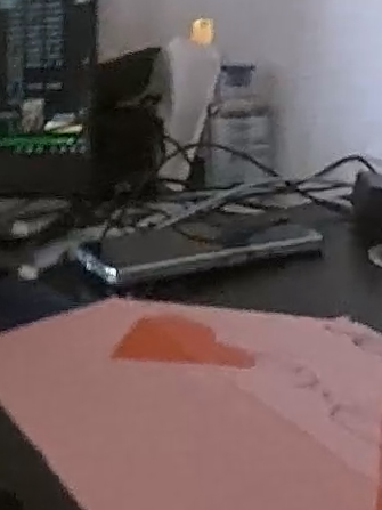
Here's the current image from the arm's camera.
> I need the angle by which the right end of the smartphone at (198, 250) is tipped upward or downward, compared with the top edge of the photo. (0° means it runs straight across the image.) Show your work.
Ends: right (322, 236); left (76, 267)
Result: up by 7°
